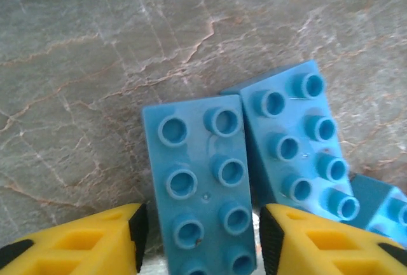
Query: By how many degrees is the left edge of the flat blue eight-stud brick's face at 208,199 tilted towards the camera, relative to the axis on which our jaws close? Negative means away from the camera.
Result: 18
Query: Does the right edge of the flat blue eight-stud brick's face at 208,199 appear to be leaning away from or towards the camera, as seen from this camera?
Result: away from the camera
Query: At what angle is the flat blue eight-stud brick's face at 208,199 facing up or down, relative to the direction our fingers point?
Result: up by 20 degrees
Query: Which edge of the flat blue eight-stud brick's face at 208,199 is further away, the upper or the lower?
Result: the lower edge
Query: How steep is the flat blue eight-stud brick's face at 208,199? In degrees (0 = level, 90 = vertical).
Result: 1 degree
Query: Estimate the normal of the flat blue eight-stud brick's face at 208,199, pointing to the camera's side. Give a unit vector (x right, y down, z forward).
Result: x=0.30, y=0.14, z=-0.94
